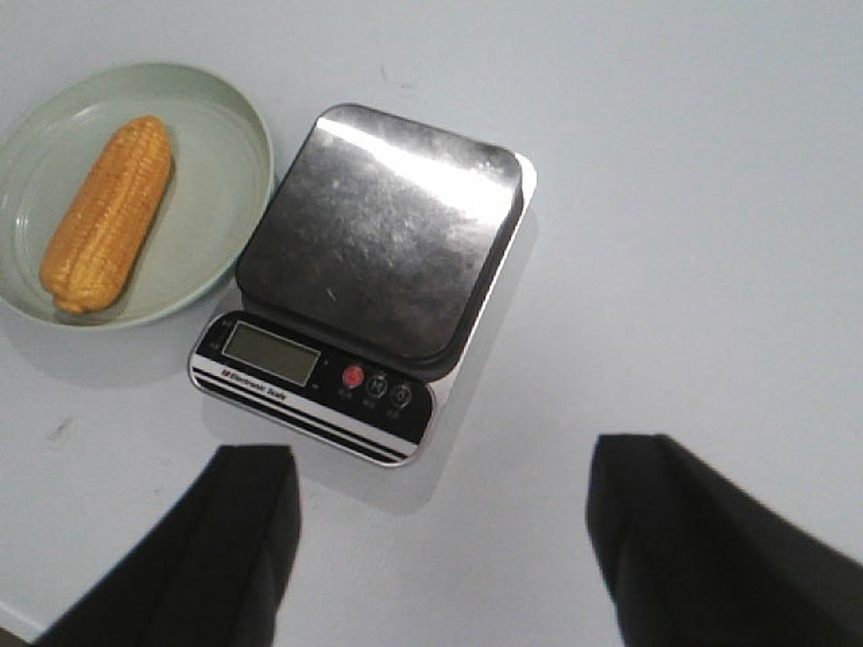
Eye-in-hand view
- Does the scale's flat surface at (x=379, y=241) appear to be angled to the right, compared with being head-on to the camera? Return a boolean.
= false
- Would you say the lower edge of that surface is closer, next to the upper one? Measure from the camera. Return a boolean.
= true
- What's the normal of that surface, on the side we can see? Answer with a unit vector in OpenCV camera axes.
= [-0.09, -0.35, -0.93]
